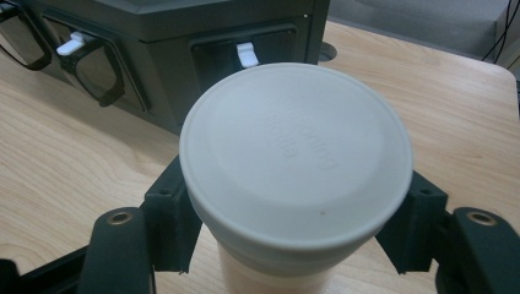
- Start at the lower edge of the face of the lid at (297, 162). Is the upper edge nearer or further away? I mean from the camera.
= further away
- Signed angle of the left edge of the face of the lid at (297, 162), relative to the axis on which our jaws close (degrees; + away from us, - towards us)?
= 0
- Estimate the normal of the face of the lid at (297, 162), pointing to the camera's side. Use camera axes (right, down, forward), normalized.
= [0.00, -0.59, -0.81]
